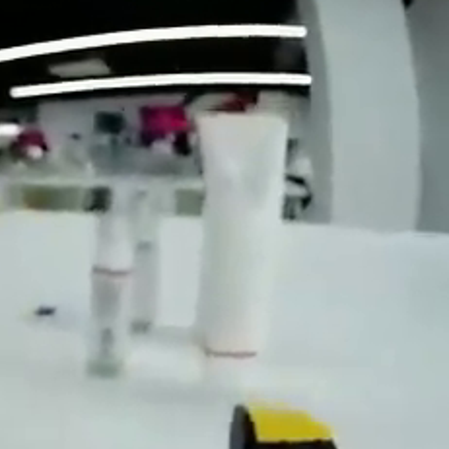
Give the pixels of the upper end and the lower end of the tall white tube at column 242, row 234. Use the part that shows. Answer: column 241, row 112 and column 229, row 356
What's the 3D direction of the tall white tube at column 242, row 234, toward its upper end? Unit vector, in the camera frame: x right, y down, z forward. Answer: [0.04, -0.99, -0.14]
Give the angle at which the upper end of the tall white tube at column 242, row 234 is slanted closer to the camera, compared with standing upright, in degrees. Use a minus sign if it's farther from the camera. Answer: -1
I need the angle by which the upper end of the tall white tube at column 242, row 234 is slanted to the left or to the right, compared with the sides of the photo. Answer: 3° right.
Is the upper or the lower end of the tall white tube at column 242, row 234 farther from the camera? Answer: Lower.
